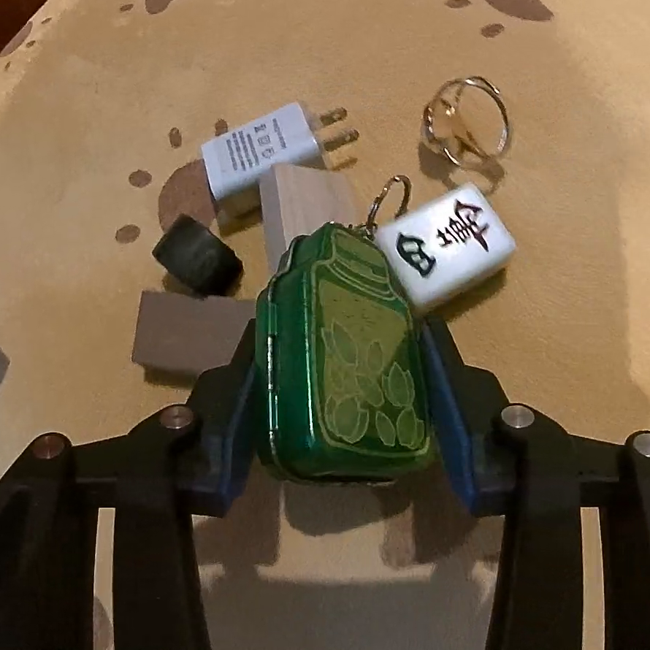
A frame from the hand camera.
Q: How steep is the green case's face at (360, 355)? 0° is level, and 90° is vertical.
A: 43 degrees
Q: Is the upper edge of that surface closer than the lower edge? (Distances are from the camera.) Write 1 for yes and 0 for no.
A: 0
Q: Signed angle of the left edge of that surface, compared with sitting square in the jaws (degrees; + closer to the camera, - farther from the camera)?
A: 34
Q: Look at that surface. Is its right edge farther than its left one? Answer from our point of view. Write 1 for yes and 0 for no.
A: 1
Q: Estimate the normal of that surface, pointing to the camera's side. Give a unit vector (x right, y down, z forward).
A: [0.52, -0.36, -0.77]
